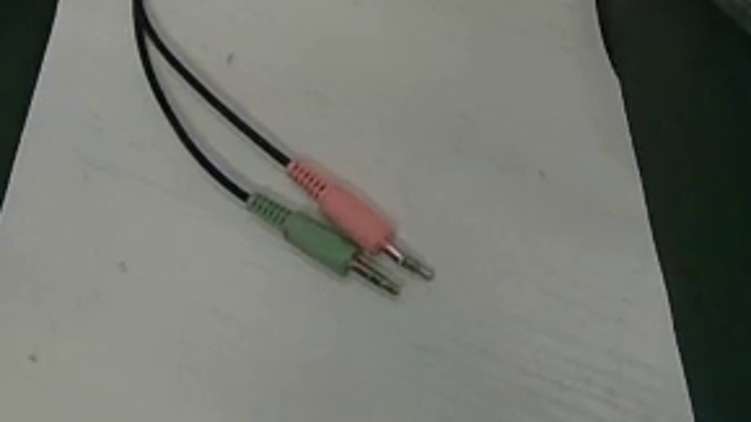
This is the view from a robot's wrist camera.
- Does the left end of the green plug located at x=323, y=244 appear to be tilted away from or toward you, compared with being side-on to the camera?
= away
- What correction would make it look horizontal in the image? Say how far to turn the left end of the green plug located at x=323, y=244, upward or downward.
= turn it 33° down
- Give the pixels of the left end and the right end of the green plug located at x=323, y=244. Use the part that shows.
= x=250, y=196 and x=399, y=293
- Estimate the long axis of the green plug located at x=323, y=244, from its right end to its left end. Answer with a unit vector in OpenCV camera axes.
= x=-0.83, y=-0.48, z=0.28
